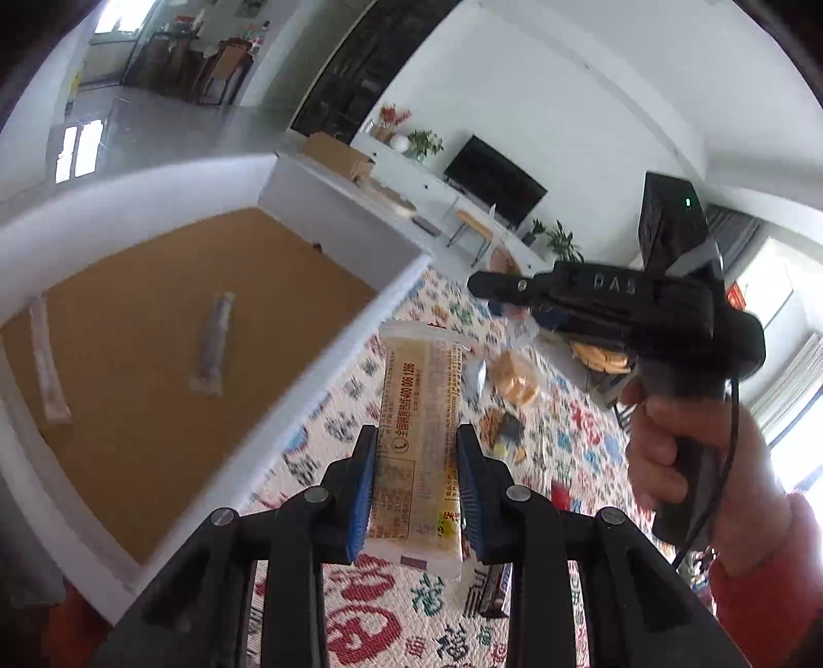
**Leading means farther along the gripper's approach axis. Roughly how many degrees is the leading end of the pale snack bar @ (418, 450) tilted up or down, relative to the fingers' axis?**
up by 42 deg

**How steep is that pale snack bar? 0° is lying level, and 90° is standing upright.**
14 deg

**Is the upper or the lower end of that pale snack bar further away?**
upper

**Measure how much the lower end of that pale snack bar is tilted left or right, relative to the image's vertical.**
left by 4 deg

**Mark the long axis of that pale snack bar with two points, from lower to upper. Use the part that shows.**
(410, 576) and (426, 322)

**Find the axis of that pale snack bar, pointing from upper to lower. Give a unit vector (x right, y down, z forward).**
(-0.07, 0.80, -0.59)

